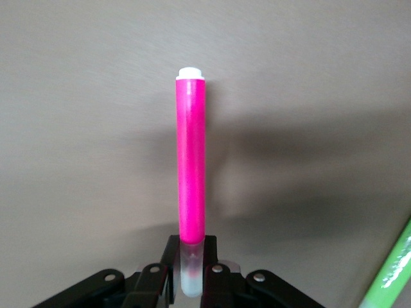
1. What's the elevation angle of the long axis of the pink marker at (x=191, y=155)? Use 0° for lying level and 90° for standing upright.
4°
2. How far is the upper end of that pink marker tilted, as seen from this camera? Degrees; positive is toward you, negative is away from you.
11
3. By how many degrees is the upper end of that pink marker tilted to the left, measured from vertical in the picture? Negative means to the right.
1
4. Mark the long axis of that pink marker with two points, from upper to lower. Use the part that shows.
(x=189, y=67) and (x=192, y=244)
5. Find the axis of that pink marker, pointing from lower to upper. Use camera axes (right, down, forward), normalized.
[-0.01, -0.99, -0.16]
